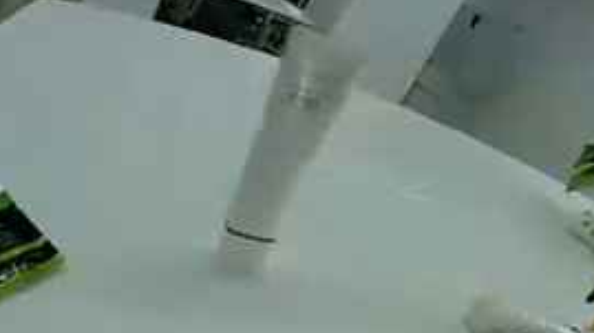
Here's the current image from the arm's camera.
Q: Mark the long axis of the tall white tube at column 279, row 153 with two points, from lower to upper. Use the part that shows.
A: column 232, row 271 and column 332, row 39
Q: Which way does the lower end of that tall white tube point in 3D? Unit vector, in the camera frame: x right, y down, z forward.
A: x=-0.38, y=0.86, z=0.34
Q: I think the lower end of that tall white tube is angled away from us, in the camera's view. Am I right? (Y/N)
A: Y
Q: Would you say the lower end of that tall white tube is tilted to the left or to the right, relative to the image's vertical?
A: left
